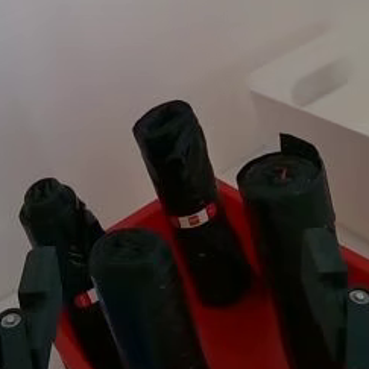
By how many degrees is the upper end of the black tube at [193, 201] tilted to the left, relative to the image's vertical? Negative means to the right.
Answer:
20
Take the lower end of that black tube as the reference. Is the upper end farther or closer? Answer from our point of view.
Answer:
closer
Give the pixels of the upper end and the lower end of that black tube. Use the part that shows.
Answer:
[158, 105] and [231, 303]
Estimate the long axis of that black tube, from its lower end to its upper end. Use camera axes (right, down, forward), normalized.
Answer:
x=-0.30, y=-0.80, z=-0.52
